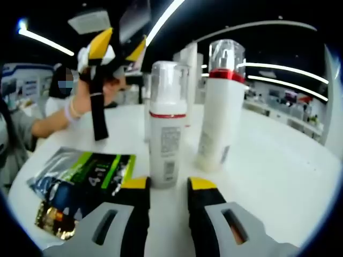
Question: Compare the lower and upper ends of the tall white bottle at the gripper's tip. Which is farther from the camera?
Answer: lower

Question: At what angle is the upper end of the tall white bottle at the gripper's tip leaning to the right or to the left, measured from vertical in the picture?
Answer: 3° right

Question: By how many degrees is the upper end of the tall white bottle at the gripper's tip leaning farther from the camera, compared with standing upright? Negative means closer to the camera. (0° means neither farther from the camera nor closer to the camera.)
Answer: 4

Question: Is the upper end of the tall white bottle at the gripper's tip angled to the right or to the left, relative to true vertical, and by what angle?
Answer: 0°

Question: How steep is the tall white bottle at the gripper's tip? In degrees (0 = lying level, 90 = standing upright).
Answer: 86°

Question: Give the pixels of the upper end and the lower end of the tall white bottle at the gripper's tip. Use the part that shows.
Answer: (x=171, y=61) and (x=164, y=188)

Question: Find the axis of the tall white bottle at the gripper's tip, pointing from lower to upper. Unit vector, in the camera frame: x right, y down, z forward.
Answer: (0.06, -0.95, -0.29)

